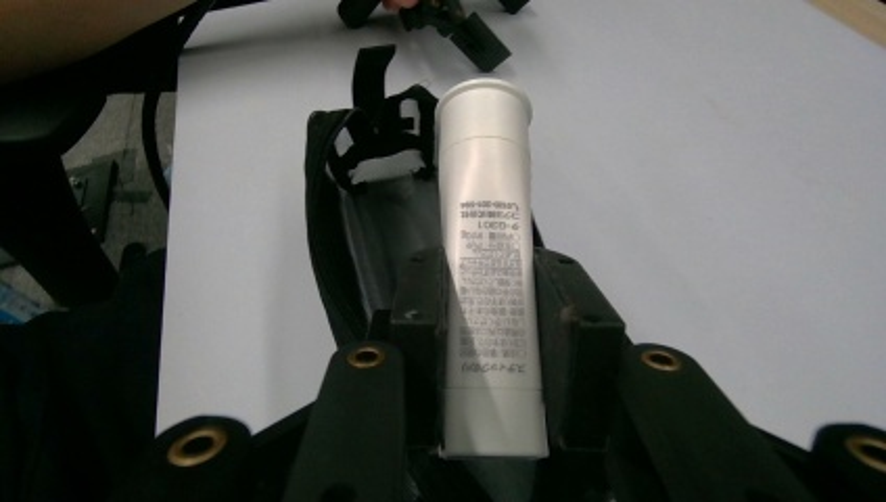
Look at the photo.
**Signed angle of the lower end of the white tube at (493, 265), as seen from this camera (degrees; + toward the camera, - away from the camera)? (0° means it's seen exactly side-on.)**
26

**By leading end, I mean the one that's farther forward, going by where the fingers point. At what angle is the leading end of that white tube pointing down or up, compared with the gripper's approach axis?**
Up by 48°

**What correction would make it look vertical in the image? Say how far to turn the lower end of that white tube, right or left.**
Turn it left by 3°

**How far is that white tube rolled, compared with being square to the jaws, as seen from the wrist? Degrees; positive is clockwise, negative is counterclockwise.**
-1

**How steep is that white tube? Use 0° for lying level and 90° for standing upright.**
11°

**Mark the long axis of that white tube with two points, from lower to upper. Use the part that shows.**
(504, 456) and (481, 79)

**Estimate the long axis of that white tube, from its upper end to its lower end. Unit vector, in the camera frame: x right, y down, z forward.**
[0.01, 0.91, -0.41]

